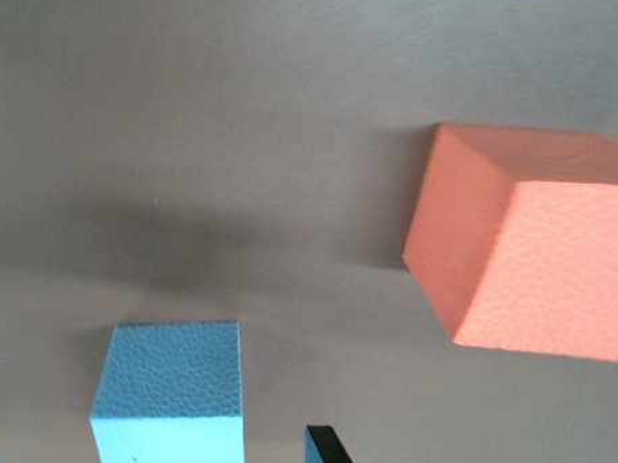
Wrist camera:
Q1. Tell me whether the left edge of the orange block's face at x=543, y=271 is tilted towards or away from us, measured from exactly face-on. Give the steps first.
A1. Normal (right, down, forward): (0.10, 0.43, -0.90)
Result: towards

